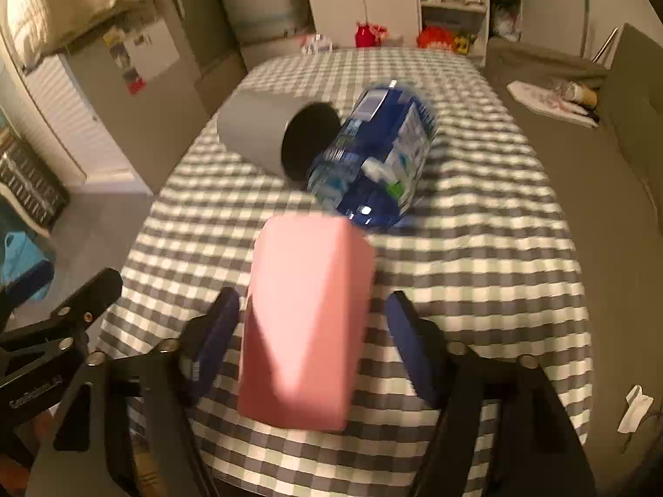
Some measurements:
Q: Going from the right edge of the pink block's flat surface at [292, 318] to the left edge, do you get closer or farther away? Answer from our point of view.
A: farther away
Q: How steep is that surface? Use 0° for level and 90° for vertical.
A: 8°
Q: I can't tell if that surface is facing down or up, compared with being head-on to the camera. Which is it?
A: up
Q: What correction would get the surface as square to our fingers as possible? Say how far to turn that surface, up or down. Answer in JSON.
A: {"turn": "down", "degrees": 43}
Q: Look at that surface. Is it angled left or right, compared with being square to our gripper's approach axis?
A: left
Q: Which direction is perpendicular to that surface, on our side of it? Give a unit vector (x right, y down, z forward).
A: (-0.14, -0.38, -0.91)
